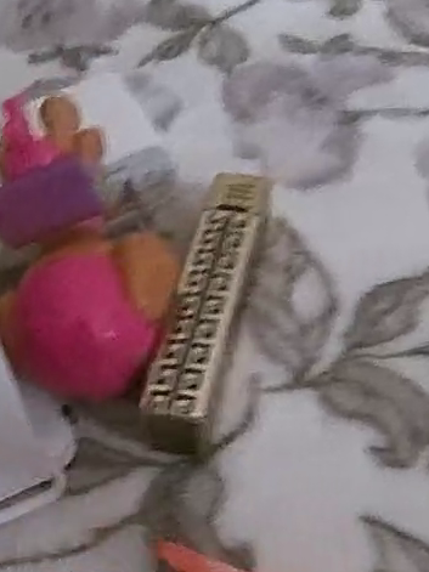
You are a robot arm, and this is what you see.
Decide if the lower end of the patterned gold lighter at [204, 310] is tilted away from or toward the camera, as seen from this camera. toward
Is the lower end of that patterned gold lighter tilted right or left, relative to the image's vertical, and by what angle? left by 15°
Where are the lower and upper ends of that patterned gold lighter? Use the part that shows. [168, 450] and [241, 171]
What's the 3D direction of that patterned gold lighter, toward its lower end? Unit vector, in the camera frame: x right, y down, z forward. x=-0.20, y=0.78, z=-0.60
